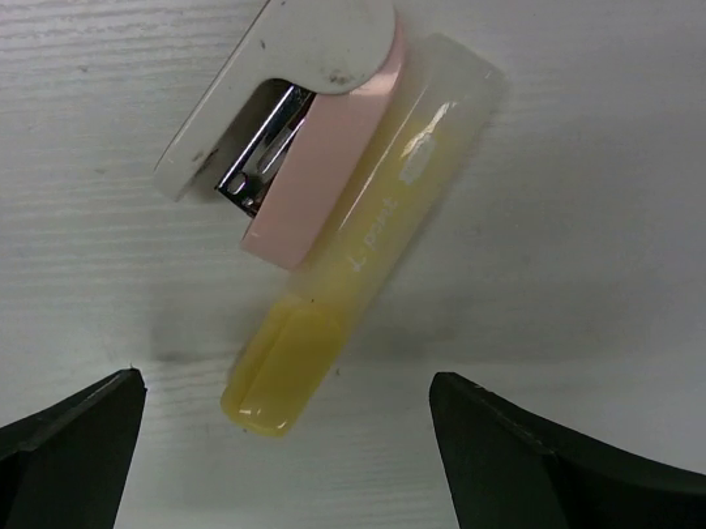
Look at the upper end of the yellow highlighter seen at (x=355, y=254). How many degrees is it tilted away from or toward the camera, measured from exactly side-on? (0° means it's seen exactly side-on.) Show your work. Ends: upper (x=478, y=54); lower (x=245, y=430)
Axis, lower to upper (right, down, forward): (0.52, -0.84, -0.13)
Result: 7° toward.
